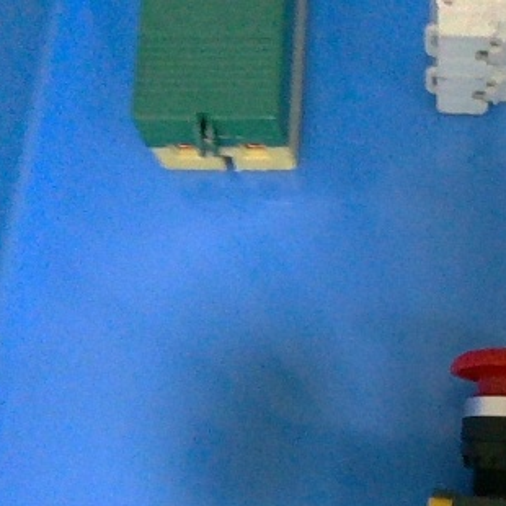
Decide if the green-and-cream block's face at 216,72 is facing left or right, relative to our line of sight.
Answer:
left
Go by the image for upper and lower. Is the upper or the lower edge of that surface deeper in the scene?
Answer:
upper
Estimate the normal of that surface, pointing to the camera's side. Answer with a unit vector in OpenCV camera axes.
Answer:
x=-0.21, y=-0.37, z=-0.90
